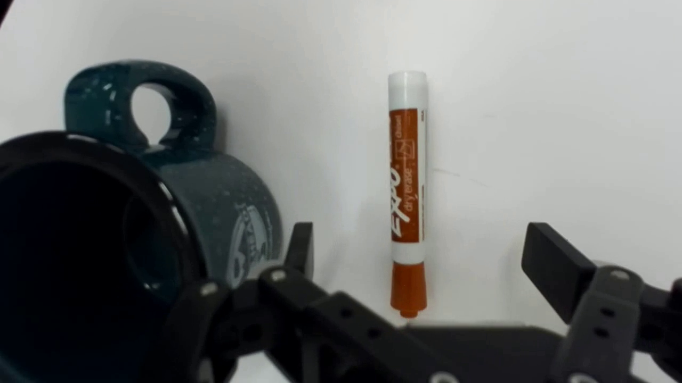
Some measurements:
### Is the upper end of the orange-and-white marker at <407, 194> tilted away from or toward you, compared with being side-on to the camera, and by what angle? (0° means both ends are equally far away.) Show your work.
Ends: upper <406, 71>; lower <409, 317>
Axis, lower to upper (right, down, forward): x=-0.03, y=-0.99, z=-0.11
Result: 8 deg toward me.

